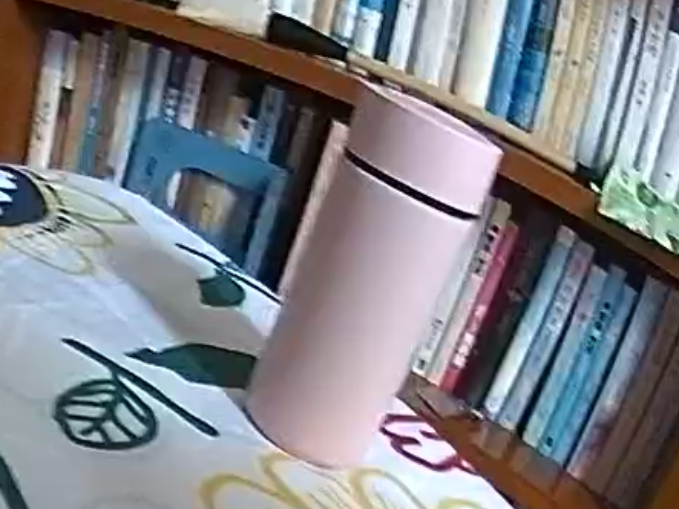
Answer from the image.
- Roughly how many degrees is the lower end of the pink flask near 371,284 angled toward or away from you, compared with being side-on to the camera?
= 16 degrees away from me
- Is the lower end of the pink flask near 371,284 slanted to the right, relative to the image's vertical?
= no
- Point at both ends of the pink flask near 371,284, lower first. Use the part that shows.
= 294,457 and 435,107
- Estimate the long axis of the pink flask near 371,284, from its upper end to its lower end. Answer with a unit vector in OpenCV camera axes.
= (-0.39, 0.89, 0.25)
